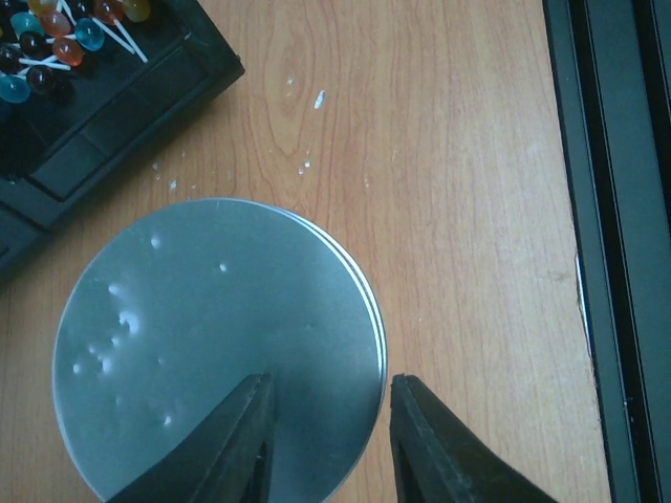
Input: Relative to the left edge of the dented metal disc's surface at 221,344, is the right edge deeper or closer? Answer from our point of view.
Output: closer
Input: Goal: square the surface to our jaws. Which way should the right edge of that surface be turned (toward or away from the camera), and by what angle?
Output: turn it away from the camera by 6 degrees
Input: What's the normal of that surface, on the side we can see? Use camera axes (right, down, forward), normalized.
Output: (-0.10, -0.11, -0.99)
